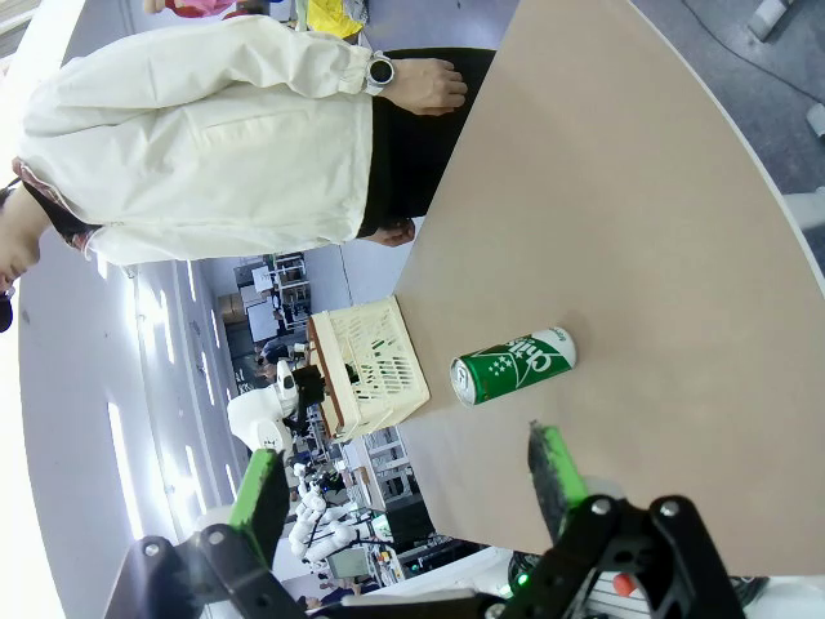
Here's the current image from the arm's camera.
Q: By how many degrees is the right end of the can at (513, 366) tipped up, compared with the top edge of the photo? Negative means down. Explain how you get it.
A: Ends: right (573, 343); left (453, 388)
Result: 20
